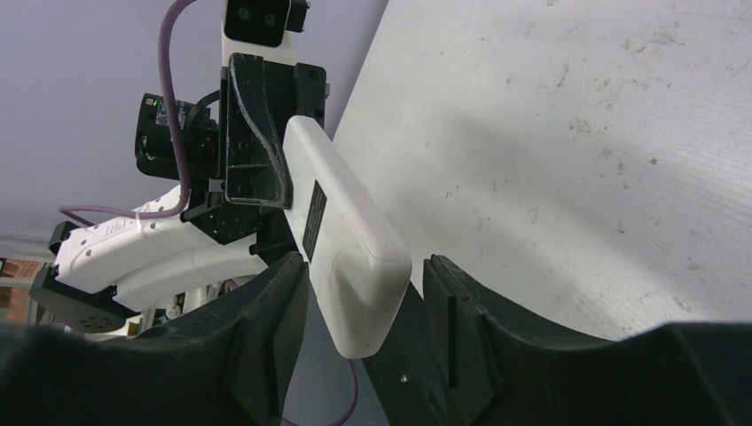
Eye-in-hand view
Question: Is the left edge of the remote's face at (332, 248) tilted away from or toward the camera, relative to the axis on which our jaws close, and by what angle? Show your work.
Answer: Normal (right, down, forward): (-0.87, -0.02, -0.48)
Line between the fingertips: (1.00, 0.00, 0.01)
Result: 62° away from the camera

